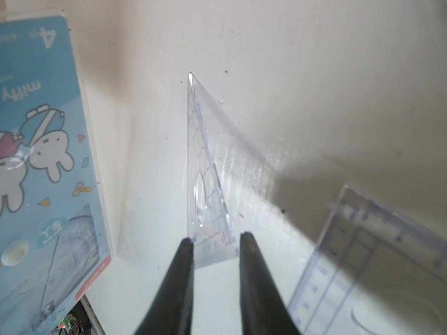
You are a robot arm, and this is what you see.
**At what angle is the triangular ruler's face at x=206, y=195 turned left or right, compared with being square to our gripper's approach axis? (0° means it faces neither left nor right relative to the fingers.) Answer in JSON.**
{"direction": "left", "degrees": 40}

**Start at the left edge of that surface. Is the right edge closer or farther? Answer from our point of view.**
closer

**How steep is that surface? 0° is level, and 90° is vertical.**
1°

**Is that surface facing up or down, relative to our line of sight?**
down

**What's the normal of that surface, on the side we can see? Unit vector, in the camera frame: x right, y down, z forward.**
(-0.60, 0.33, -0.73)

